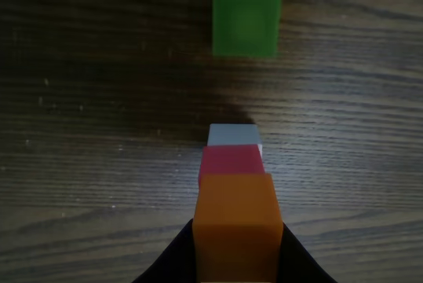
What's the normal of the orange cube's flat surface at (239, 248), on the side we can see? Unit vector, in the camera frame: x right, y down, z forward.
[-0.12, 0.33, -0.94]
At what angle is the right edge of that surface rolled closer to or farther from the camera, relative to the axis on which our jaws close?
1 deg farther from the camera
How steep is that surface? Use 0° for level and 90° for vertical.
7 deg
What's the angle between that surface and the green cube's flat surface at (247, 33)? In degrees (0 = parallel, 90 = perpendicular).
7 deg
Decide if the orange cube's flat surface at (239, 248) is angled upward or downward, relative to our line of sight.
downward
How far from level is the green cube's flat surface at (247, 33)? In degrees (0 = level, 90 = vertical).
1 deg
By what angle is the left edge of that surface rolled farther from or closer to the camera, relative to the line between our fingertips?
7 deg closer to the camera
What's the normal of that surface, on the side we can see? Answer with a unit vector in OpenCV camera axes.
[-0.01, 0.39, -0.92]
